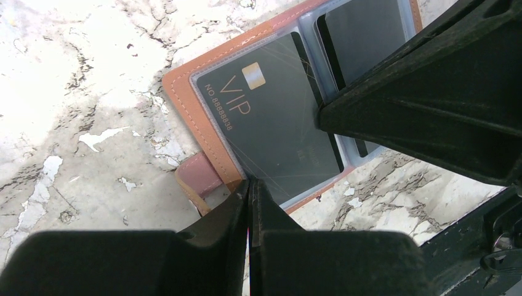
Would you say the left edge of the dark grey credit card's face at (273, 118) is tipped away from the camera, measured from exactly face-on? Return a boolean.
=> False
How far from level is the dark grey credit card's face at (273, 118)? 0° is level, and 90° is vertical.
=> 4°
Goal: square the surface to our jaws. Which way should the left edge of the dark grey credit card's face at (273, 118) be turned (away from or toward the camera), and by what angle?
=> Turn it away from the camera by 17°
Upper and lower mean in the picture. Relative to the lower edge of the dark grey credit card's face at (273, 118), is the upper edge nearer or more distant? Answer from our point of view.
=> Nearer
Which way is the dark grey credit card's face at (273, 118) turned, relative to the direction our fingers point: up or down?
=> Up
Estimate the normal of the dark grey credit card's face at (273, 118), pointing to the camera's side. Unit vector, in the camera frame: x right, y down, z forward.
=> [0.30, 0.24, -0.92]
